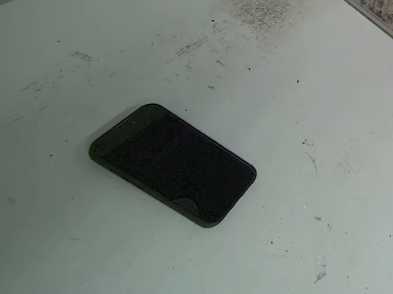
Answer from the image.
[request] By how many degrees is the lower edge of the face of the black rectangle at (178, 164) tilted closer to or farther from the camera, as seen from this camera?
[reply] 22 degrees closer
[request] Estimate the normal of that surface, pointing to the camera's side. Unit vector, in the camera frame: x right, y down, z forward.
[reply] (0.12, -0.40, -0.91)
